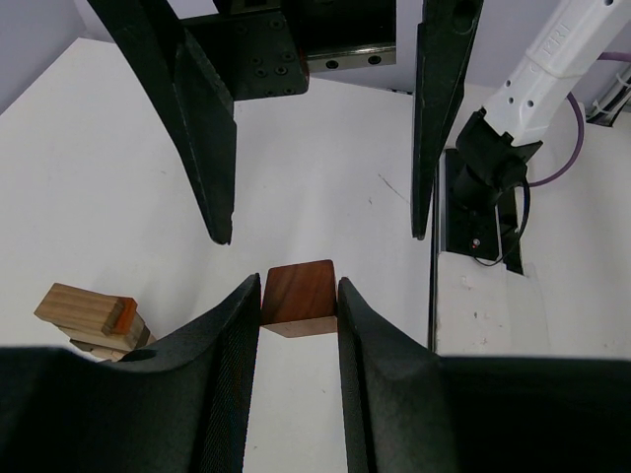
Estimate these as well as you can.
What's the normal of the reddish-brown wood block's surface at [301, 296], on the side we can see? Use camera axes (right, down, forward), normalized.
[-0.14, -0.81, -0.57]
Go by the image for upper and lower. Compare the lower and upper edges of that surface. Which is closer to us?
Lower.
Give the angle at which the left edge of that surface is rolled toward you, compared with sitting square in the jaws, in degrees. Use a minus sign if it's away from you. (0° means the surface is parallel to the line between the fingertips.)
-8
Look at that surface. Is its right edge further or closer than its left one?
Closer.
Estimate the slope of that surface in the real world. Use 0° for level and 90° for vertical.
25 degrees.
